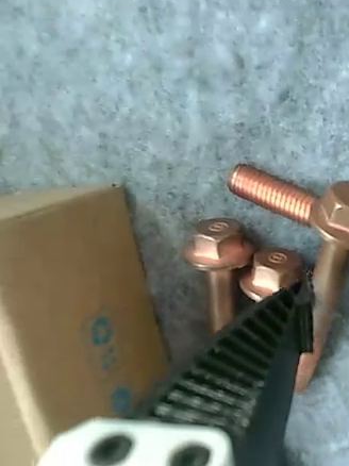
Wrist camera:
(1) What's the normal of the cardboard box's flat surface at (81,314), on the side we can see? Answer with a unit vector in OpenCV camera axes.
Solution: (0.84, -0.07, -0.54)
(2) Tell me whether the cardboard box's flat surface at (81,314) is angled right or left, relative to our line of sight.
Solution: Right.
